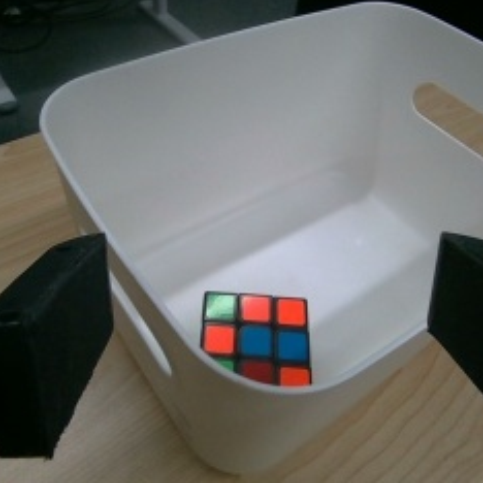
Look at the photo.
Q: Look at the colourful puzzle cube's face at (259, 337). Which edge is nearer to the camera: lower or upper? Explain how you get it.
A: Normal (right, down, forward): x=0.08, y=-0.58, z=-0.81
Result: lower
